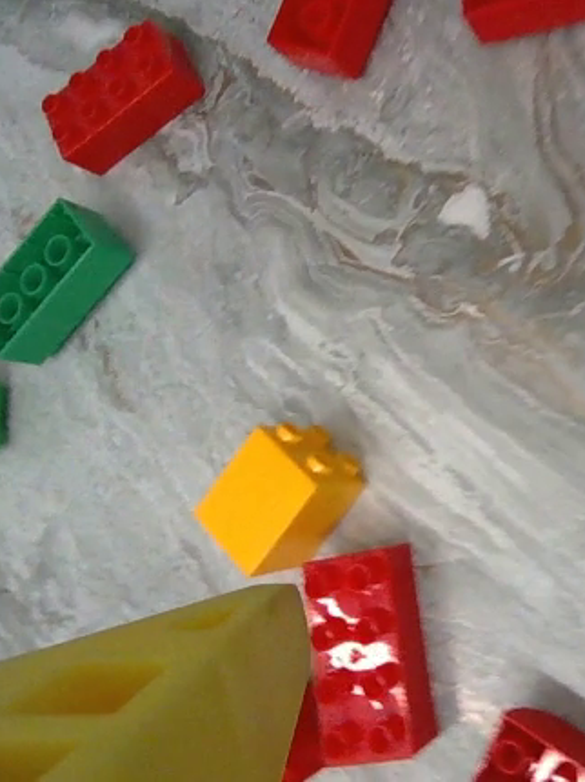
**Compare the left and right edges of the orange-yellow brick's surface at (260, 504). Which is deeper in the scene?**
left

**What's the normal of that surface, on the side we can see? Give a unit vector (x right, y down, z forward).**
[-0.57, -0.10, -0.81]

